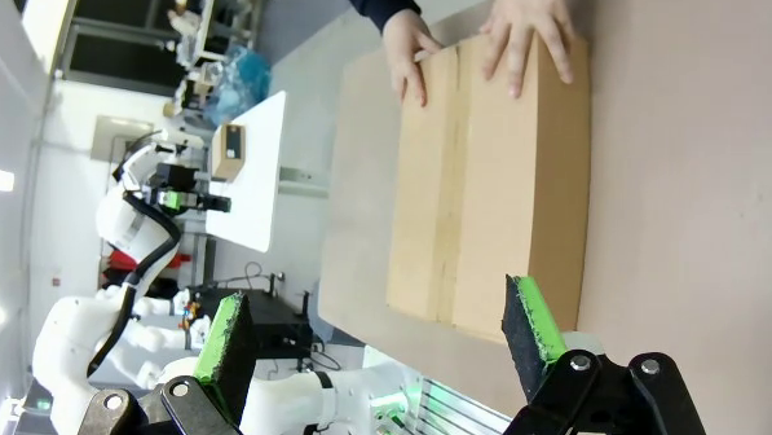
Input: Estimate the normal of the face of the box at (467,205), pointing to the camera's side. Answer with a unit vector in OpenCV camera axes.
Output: (-0.83, -0.10, -0.55)
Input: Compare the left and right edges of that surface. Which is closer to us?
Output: right
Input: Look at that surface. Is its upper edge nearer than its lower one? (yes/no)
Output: no
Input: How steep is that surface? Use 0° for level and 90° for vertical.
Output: 1 degree
